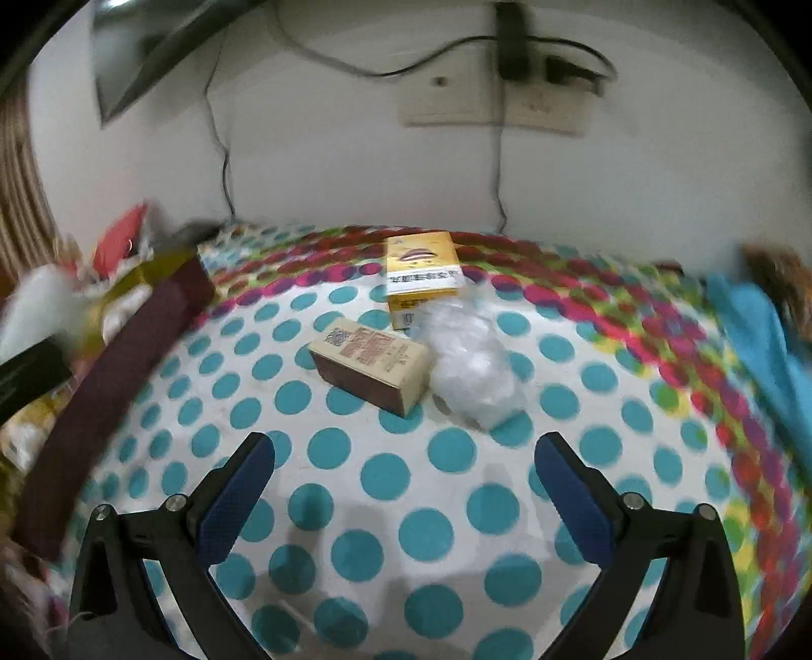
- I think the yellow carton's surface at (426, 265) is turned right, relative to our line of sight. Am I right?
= Nope
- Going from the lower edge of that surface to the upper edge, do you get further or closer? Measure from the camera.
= Further
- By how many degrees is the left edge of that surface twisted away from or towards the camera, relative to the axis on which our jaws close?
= Away by 7 degrees
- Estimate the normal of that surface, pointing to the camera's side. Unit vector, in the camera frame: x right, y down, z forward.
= x=-0.12, y=-0.73, z=-0.67
